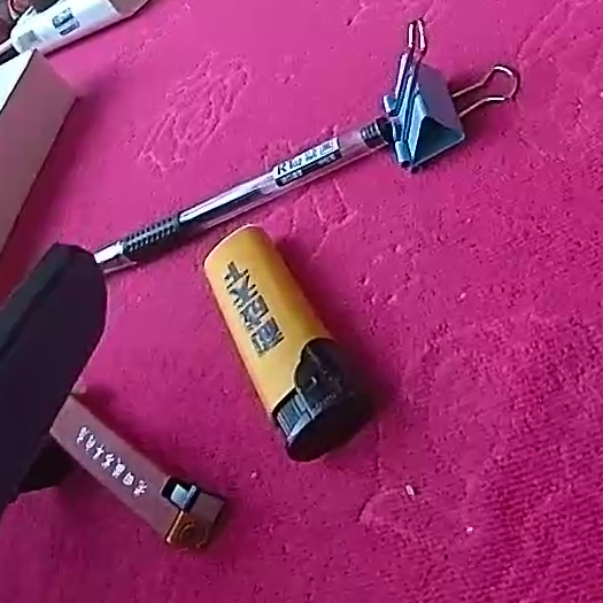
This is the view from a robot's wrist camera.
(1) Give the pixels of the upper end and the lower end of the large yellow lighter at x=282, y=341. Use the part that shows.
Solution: x=233, y=231 and x=336, y=448
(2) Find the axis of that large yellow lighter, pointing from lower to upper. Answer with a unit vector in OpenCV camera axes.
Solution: x=-0.32, y=-0.63, z=0.71
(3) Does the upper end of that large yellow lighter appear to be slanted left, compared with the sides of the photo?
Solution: yep
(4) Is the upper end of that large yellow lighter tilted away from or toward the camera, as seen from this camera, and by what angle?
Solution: 45 deg away from the camera
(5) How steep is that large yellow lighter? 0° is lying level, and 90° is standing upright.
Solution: 0 deg
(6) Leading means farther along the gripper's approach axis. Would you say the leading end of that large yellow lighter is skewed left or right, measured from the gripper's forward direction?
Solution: left
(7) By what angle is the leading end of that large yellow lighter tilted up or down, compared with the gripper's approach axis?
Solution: 7 deg up
